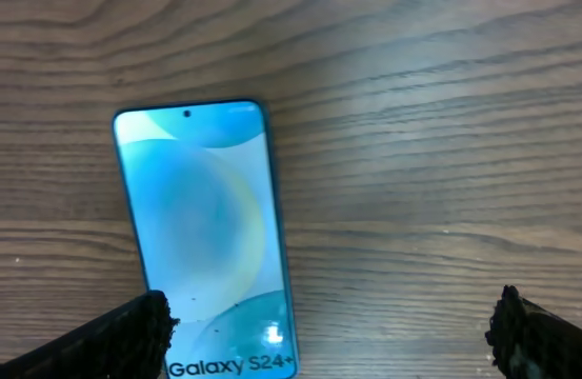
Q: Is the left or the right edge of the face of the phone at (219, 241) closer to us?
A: the right edge
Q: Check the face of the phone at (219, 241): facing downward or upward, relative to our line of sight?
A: downward
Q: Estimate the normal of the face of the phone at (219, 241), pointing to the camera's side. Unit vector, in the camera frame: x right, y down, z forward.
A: x=-0.10, y=0.20, z=-0.97
